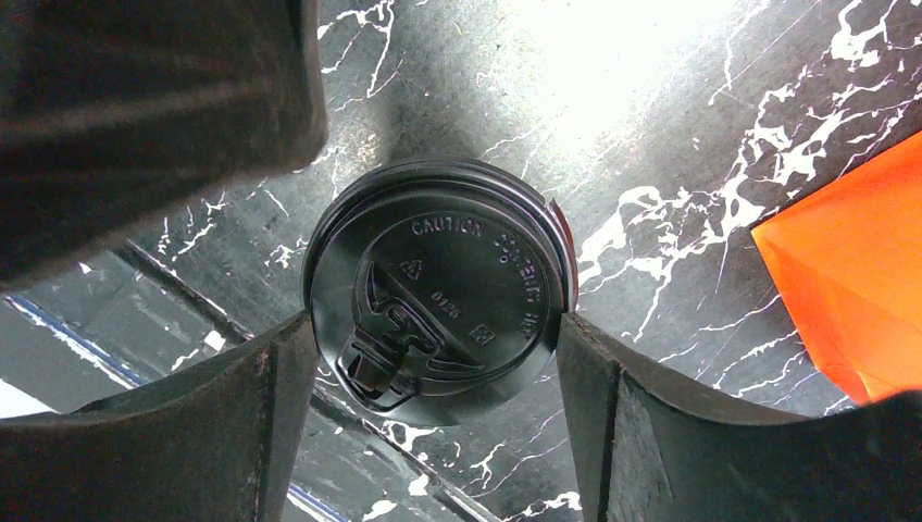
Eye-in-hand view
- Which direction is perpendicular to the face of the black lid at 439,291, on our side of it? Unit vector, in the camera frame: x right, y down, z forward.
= [-0.03, 0.36, -0.93]
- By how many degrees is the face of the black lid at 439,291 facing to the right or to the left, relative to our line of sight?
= left by 5 deg
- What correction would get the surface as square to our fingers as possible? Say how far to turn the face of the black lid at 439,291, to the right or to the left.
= turn it right by 3 deg
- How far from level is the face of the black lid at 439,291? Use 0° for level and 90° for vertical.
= 4 deg
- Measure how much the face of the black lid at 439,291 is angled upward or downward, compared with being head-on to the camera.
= down by 25 deg
